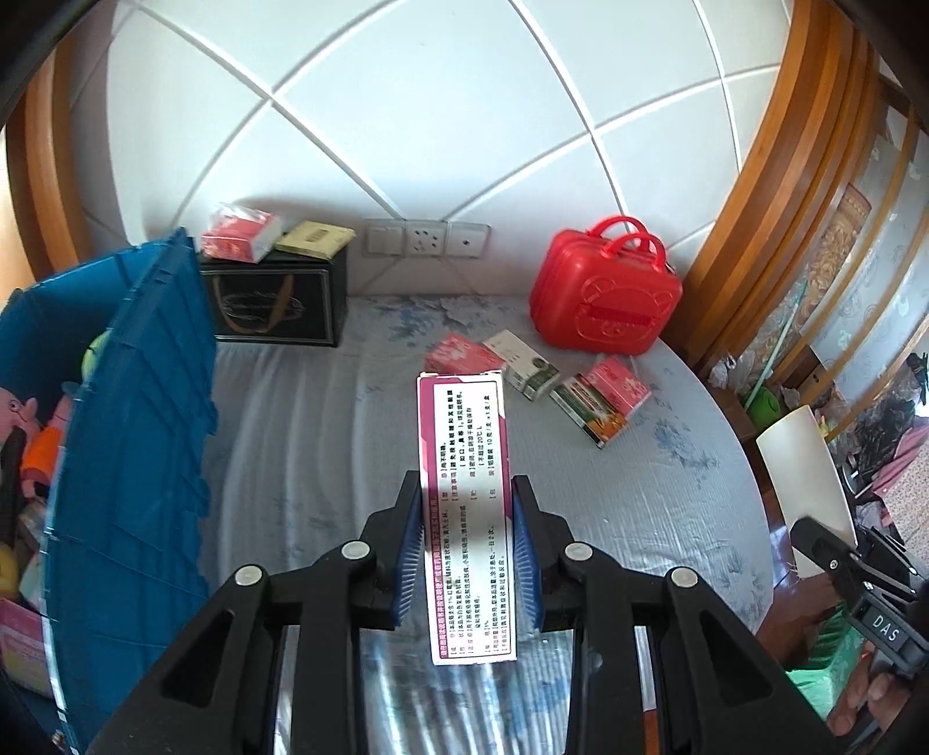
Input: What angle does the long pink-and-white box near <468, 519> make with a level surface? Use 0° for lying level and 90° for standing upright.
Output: 23 degrees.
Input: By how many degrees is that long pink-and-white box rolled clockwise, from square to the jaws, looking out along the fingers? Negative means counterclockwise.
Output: -4
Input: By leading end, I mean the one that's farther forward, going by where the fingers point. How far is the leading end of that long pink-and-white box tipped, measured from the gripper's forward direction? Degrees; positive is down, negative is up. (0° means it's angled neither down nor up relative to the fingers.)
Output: -60
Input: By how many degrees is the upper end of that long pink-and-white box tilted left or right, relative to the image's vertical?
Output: Left by 3 degrees.
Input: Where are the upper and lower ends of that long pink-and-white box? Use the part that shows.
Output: <459, 371> and <476, 665>
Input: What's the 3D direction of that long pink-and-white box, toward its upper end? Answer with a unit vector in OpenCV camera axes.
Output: [-0.06, -0.95, 0.30]
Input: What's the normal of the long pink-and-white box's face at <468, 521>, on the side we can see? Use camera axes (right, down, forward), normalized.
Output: [-0.02, -0.30, -0.95]
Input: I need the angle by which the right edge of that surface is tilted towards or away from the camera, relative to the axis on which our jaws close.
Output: Towards by 2 degrees.
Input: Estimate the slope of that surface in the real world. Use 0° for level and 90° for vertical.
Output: 27 degrees.
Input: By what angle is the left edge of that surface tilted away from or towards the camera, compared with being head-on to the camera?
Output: 0 degrees.
